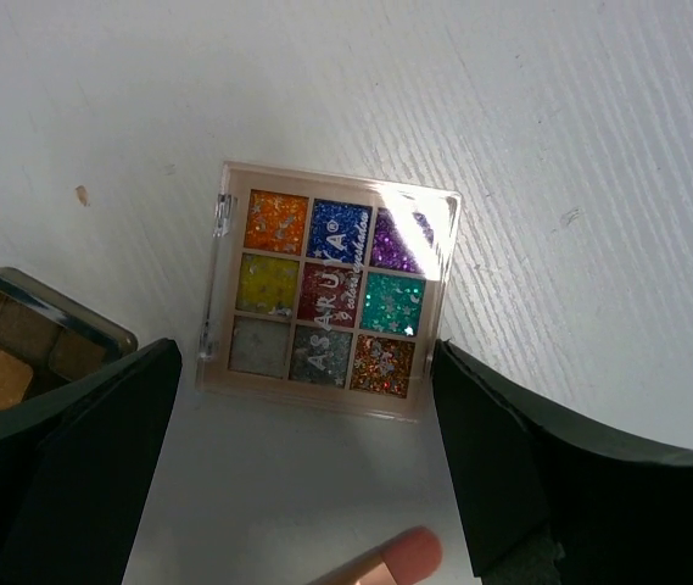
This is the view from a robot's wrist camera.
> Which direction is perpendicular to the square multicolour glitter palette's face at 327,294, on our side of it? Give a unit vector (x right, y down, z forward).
x=-0.01, y=0.08, z=-1.00
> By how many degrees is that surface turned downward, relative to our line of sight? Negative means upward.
5
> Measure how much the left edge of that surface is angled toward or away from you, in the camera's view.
Away by 3 deg
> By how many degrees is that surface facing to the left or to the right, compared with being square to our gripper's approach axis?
Left by 5 deg
